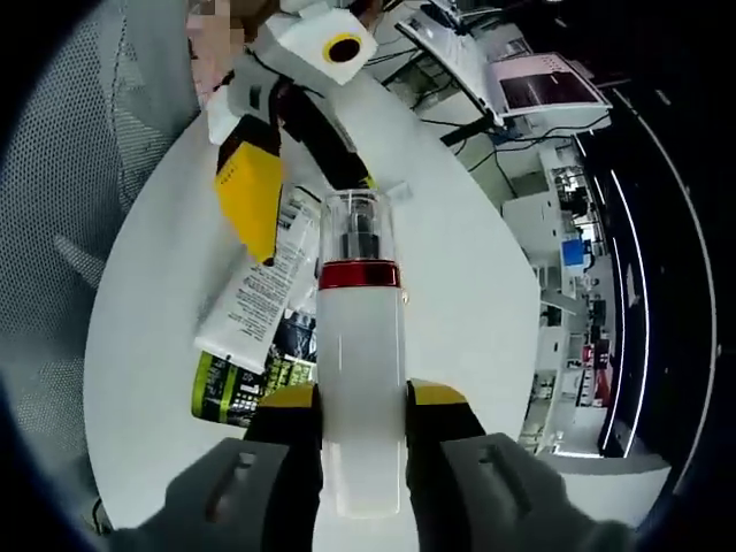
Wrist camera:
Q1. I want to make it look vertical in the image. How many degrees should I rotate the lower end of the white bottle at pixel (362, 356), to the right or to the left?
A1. turn it 2° left

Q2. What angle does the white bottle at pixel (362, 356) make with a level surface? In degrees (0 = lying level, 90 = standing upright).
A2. 2°

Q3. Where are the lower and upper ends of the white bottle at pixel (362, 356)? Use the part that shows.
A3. (369, 517) and (357, 190)

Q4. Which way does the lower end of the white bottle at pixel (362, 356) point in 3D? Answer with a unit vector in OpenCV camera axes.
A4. [0.04, 0.99, -0.15]

